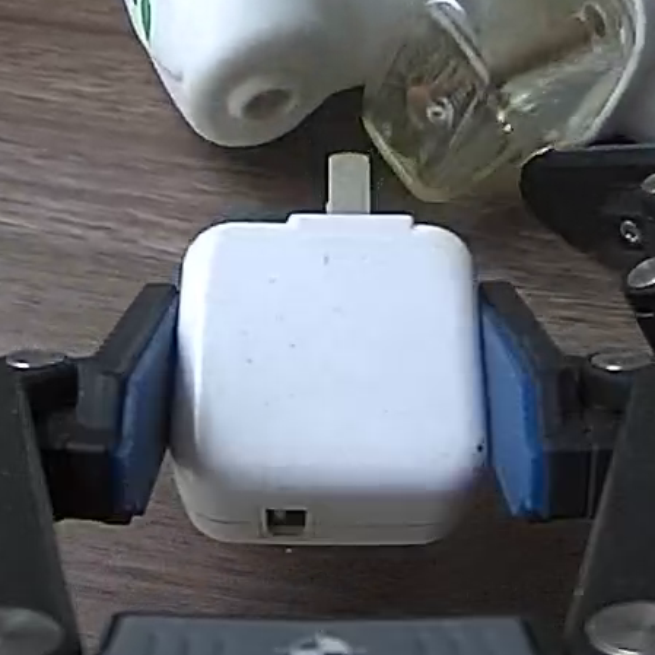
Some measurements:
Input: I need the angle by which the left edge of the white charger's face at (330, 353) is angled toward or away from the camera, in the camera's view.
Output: 0 degrees
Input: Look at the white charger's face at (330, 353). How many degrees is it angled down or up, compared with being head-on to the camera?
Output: 26 degrees up
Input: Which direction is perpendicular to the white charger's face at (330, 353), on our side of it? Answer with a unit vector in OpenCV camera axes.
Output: [-0.01, -0.45, -0.89]
